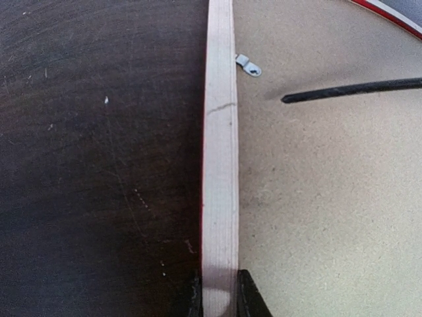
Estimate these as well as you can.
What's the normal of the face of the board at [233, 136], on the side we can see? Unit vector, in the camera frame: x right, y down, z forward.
(0.06, -0.23, -0.97)
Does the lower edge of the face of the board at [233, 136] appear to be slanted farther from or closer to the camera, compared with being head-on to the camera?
Closer to the camera
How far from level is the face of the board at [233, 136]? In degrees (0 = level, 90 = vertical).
3°
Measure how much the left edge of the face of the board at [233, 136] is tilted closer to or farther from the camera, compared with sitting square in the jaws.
5° closer to the camera
